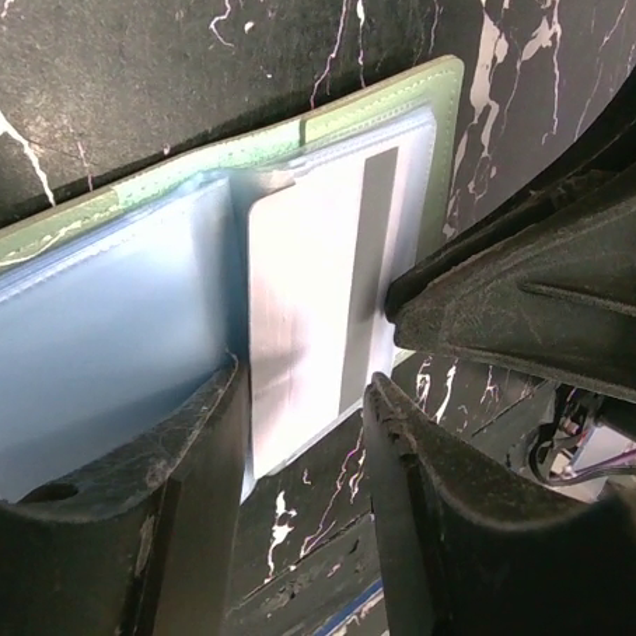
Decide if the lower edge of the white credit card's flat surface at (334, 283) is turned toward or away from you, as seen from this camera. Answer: Away
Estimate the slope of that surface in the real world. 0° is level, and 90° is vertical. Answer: 1 degree
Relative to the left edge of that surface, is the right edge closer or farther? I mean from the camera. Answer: Farther
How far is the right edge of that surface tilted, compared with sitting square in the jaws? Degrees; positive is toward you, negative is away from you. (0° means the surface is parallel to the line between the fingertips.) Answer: -46
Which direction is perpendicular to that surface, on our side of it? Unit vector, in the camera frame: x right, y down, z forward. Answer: [0.72, 0.40, -0.56]
